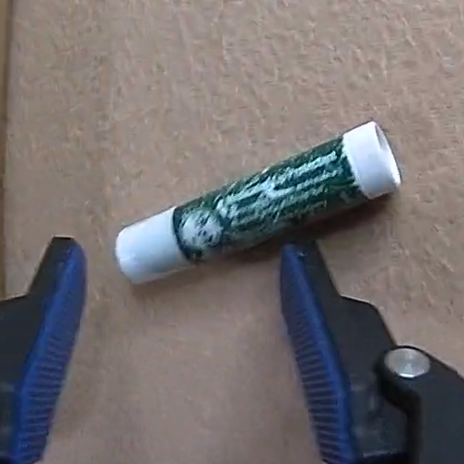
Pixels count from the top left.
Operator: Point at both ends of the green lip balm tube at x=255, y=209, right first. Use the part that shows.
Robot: x=392, y=150 and x=117, y=261
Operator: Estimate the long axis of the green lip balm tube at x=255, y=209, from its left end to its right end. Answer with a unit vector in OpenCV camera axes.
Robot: x=0.85, y=-0.33, z=-0.41
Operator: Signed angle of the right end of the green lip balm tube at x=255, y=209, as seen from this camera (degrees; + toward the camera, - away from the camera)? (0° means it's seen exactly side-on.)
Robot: 23
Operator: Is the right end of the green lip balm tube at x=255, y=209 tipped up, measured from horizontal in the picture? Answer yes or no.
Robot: yes
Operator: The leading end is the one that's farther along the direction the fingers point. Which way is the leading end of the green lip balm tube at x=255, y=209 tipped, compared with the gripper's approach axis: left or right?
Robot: left
